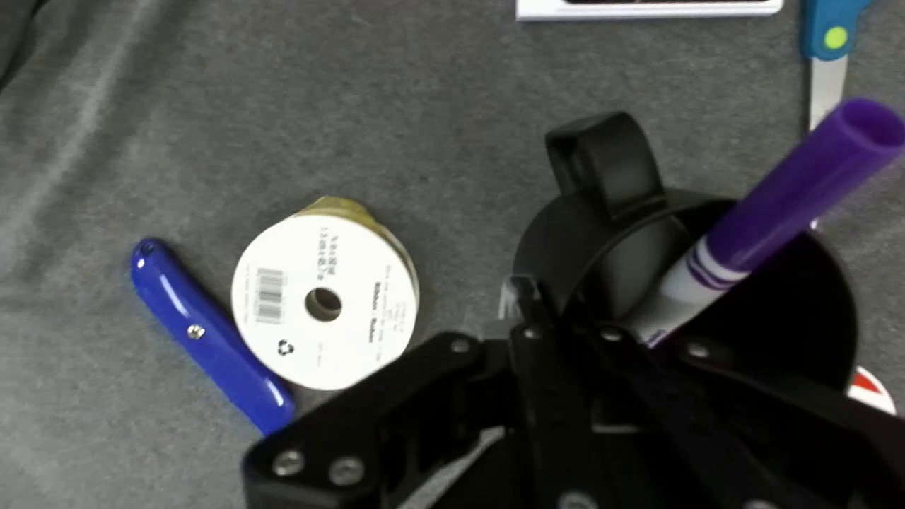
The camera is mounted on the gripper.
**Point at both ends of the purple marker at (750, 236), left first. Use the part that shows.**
(635, 334) and (894, 112)

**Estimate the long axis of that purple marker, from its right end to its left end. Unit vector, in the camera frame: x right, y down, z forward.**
(-0.09, 0.48, 0.87)

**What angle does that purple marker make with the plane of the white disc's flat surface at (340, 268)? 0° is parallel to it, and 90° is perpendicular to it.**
46°.

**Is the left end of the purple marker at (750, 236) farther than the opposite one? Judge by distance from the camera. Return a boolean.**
True

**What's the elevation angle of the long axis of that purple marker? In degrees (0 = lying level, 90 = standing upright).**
48°.

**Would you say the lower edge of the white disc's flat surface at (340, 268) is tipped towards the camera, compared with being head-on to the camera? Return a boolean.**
False

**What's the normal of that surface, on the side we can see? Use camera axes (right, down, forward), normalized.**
(-0.03, 0.25, -0.97)

